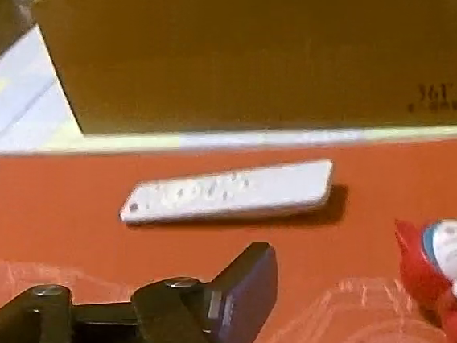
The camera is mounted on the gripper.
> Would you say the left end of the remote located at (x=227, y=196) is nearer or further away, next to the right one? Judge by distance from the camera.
further away
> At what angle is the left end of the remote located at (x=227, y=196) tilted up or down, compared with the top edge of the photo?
6 degrees down
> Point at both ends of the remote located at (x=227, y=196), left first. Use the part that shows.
(x=118, y=207) and (x=336, y=184)
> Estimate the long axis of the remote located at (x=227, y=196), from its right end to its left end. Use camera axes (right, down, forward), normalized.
x=-0.89, y=0.11, z=0.43
